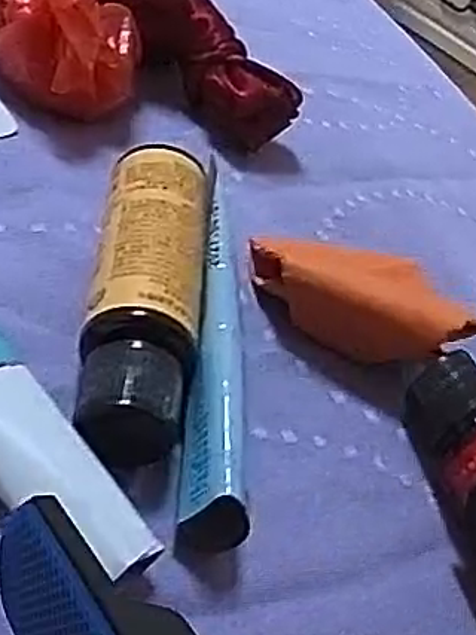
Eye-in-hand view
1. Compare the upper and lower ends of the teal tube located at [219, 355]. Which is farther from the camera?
the upper end
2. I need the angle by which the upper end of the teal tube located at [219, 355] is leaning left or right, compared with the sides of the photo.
right by 2°
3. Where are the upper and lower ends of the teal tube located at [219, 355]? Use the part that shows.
[219, 162] and [204, 548]
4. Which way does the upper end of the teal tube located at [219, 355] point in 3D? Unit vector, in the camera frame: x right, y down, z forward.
x=0.00, y=-0.74, z=0.67
